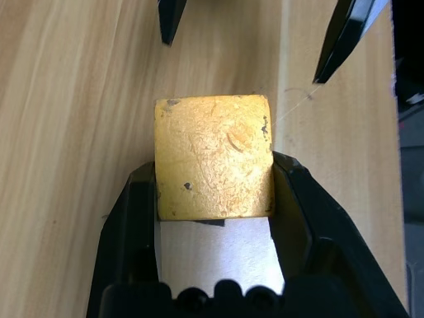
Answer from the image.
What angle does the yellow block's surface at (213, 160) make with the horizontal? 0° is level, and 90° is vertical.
7°

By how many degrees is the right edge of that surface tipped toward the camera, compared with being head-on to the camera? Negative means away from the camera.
-7

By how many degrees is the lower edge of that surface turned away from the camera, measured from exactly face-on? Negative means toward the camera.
-6

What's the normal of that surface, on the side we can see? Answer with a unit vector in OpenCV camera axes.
(0.11, -0.11, -0.99)

